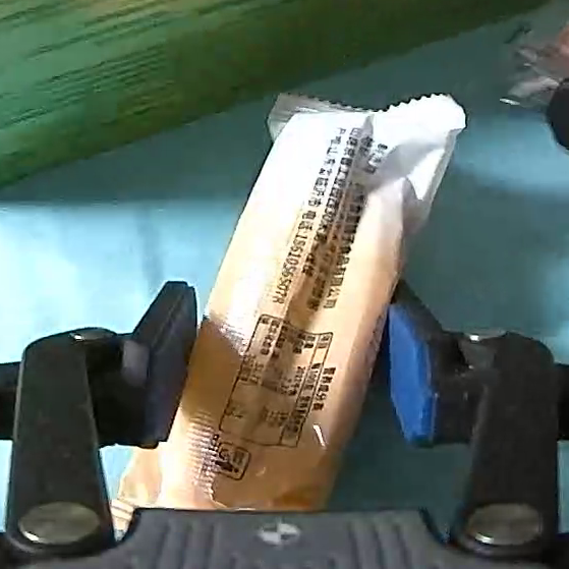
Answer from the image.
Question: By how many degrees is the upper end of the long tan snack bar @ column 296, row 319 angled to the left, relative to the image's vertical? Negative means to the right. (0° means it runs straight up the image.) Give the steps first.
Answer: Ends: upper column 389, row 72; lower column 197, row 562
Result: -21

